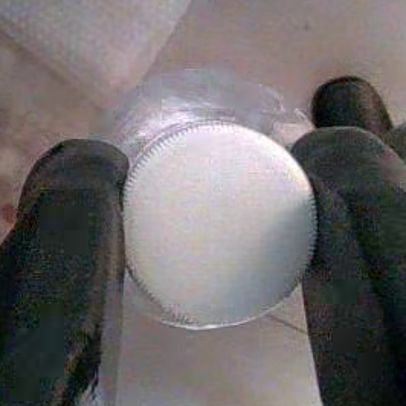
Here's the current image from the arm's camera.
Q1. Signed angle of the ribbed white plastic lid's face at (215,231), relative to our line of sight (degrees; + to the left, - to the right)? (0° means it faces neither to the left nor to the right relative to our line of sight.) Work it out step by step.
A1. Normal (right, down, forward): x=-0.03, y=0.22, z=-0.98
Result: 1

